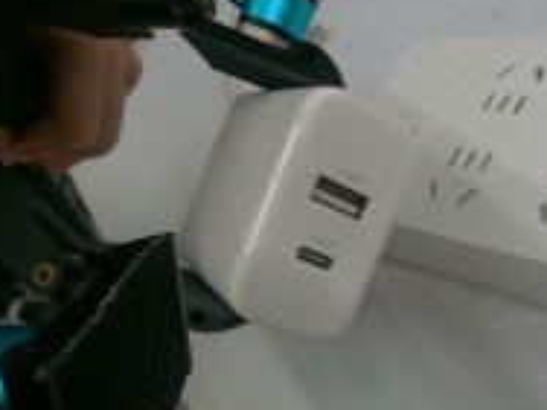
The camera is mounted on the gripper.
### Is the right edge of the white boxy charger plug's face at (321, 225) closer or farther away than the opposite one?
Farther away

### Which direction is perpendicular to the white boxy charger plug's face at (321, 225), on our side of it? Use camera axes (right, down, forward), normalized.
[0.18, 0.08, -0.98]

